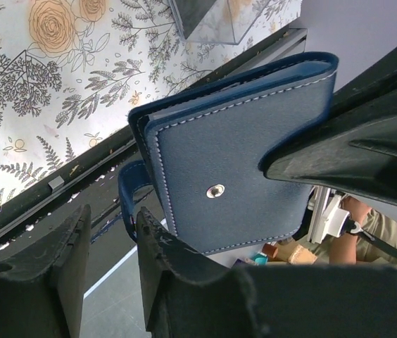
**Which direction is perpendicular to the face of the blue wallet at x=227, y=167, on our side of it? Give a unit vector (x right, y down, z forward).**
[0.31, 0.64, -0.70]

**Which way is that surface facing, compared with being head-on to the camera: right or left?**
Right.

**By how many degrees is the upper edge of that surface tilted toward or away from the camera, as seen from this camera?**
Toward by 44 degrees.

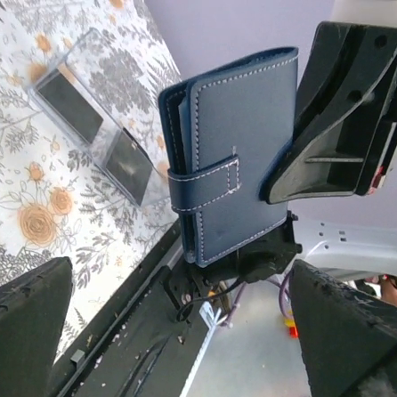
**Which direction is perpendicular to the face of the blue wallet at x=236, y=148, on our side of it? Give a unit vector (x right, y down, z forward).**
[0.62, 0.43, -0.66]

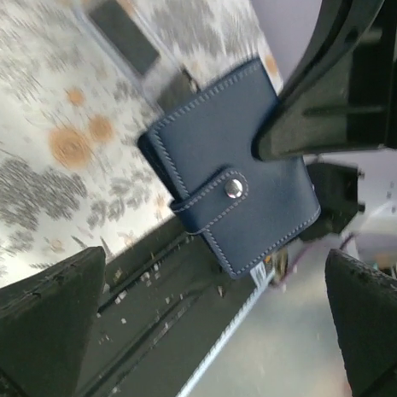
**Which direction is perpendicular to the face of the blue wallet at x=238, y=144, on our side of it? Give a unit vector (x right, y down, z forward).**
[0.38, 0.24, -0.89]

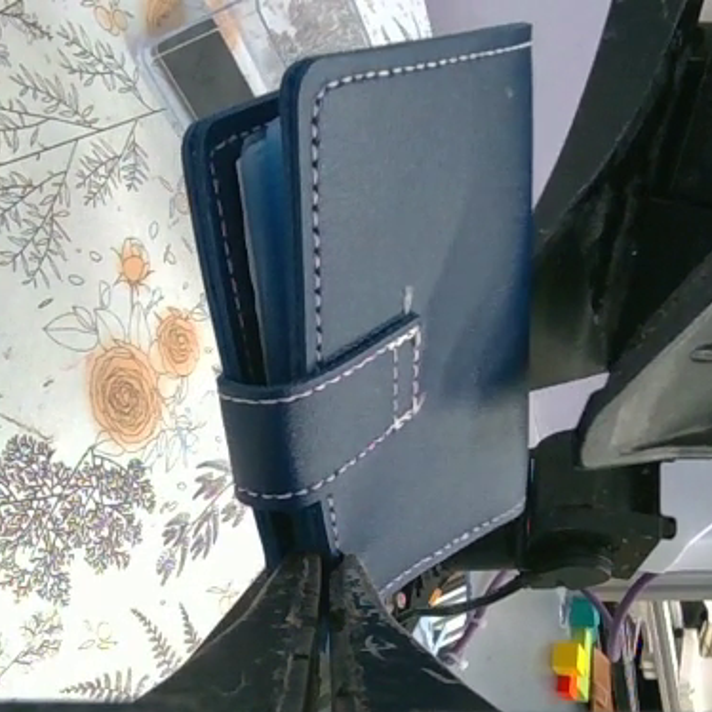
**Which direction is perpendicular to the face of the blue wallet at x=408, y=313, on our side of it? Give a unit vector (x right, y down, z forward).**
[0.75, 0.22, -0.62]

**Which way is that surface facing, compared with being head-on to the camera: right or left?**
Right.

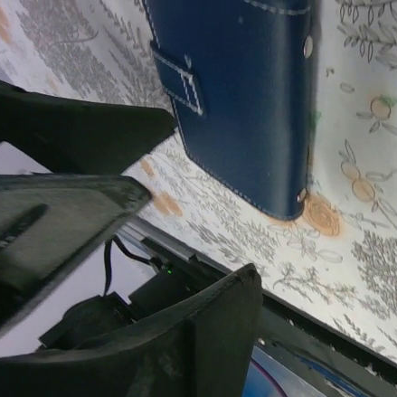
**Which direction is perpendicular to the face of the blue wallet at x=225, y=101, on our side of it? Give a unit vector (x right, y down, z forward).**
[-0.73, 0.58, -0.36]

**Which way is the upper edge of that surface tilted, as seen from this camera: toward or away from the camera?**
Toward.

